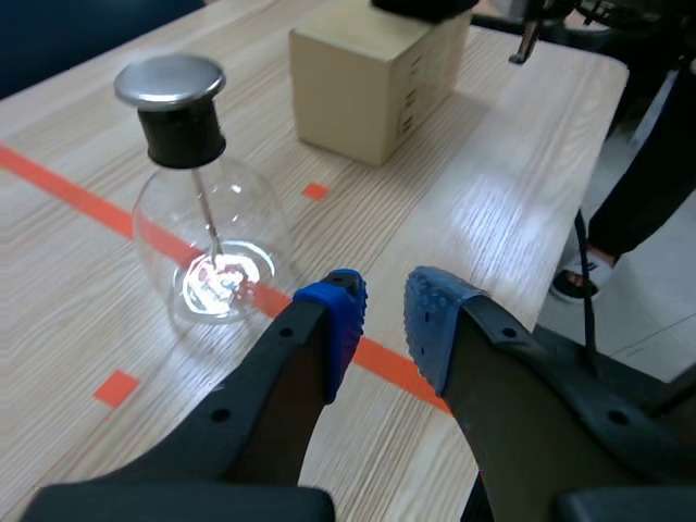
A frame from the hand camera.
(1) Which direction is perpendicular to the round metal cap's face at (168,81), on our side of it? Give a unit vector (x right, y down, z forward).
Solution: (0.06, -0.65, -0.76)
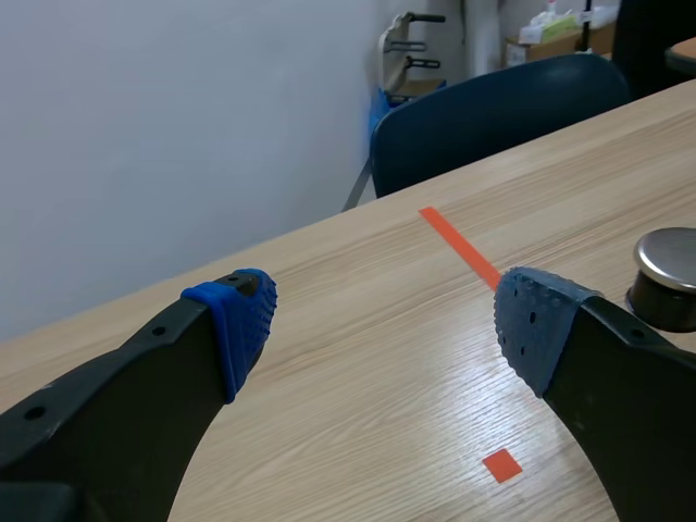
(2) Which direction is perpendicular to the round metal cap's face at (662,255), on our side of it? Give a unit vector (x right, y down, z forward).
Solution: (-0.19, -0.73, -0.66)
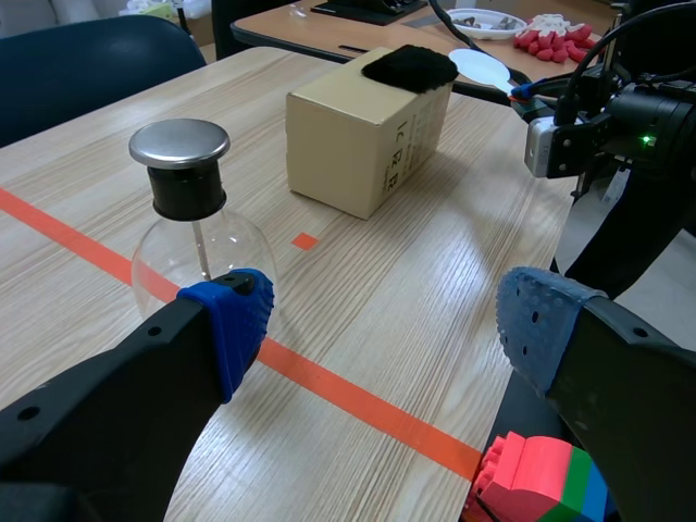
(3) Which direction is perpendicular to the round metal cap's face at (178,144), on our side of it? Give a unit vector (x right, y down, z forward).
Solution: (0.10, -0.72, -0.69)
